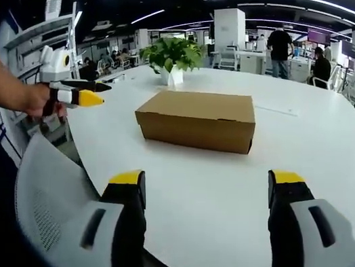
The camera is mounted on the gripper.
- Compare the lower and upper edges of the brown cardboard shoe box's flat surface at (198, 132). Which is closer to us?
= upper
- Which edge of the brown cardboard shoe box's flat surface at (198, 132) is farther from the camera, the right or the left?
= left
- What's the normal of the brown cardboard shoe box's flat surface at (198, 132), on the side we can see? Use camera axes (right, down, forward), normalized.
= [-0.39, 0.60, -0.70]
